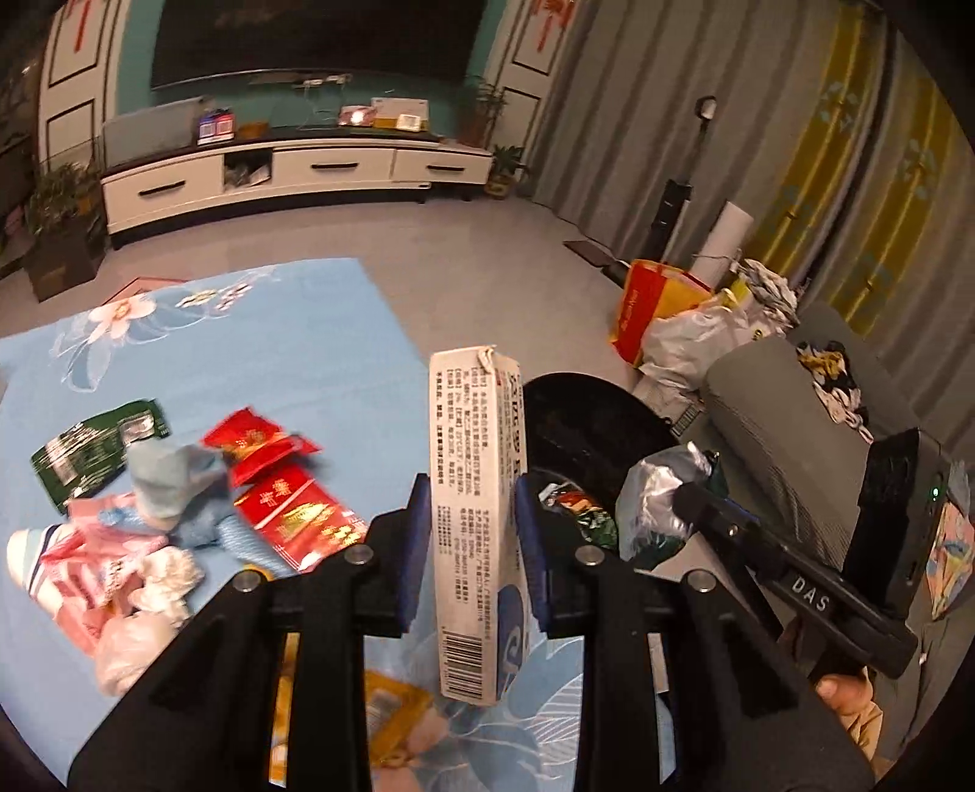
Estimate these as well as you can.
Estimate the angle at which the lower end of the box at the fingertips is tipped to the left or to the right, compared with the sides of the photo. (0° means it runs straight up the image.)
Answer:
Right by 1°
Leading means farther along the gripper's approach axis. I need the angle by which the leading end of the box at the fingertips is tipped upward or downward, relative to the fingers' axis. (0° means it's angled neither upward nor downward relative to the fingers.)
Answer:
Up by 69°
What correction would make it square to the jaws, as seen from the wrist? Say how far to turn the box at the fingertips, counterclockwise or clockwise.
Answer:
Turn it CW by 1°
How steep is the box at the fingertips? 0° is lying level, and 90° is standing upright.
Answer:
36°
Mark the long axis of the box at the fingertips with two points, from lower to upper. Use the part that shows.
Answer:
(479, 705) and (474, 346)
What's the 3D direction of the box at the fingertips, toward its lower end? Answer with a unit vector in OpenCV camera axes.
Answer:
x=0.02, y=1.00, z=-0.09
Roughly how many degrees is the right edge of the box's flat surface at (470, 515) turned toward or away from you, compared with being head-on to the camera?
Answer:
Toward by 25°
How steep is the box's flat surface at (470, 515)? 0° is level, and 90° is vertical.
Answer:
54°
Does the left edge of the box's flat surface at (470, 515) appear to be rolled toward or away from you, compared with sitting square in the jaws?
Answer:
Away
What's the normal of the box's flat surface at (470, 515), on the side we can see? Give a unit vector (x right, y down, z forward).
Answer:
x=-0.37, y=-0.07, z=-0.93
